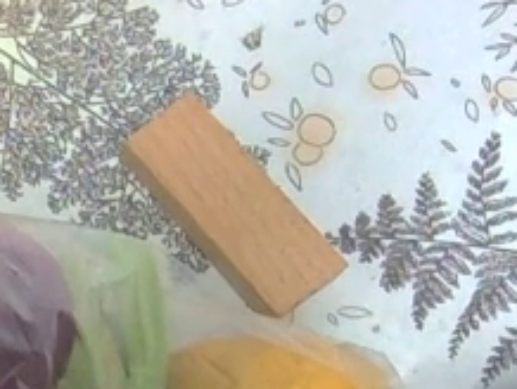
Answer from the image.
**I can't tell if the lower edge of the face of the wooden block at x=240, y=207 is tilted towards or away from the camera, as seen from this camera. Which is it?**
towards

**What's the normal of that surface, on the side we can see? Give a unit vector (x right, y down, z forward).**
x=0.13, y=-0.33, z=-0.94

